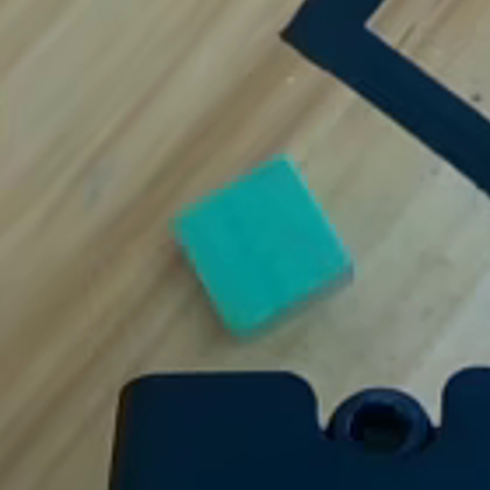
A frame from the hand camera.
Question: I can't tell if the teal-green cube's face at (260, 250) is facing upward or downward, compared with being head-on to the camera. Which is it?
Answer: upward

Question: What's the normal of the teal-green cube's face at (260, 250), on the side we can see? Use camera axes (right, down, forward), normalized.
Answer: [-0.12, -0.15, -0.98]

